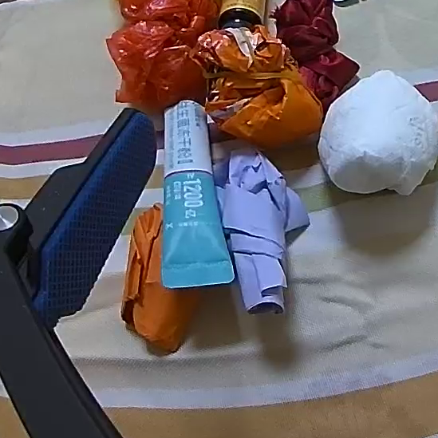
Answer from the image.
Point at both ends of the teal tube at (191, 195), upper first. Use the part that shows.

(186, 100) and (200, 288)

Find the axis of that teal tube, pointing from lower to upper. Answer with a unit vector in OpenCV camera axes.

[-0.08, -0.79, 0.61]

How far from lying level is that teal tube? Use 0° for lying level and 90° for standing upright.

12°

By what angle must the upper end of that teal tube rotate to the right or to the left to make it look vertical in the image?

Turn it to the right by 4°

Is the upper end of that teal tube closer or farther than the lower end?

Farther

